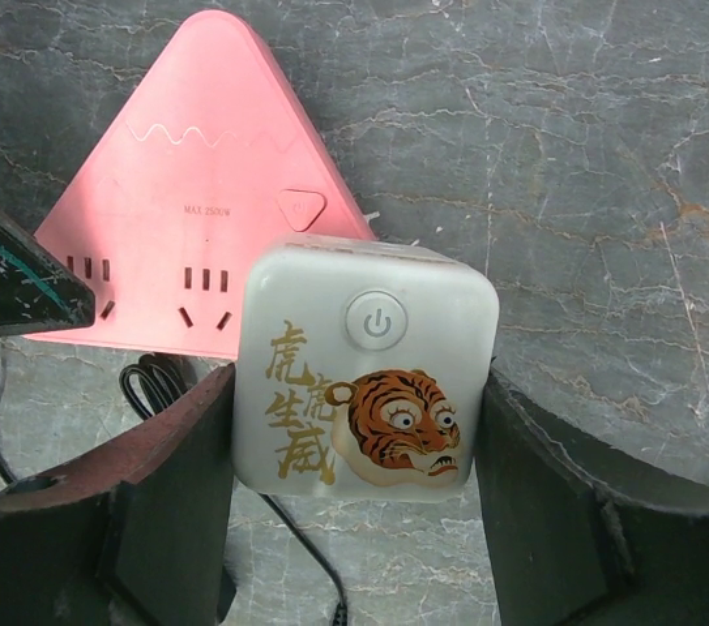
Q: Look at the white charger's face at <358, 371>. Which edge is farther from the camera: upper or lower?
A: lower
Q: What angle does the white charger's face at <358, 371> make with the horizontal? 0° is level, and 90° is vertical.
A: 4°
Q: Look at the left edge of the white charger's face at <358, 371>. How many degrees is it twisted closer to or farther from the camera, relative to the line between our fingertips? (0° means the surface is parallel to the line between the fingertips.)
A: closer by 3°
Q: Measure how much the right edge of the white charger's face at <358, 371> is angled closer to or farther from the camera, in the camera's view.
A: farther by 3°
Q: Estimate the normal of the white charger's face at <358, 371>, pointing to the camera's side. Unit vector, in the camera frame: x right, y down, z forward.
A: (0.04, 0.09, -1.00)
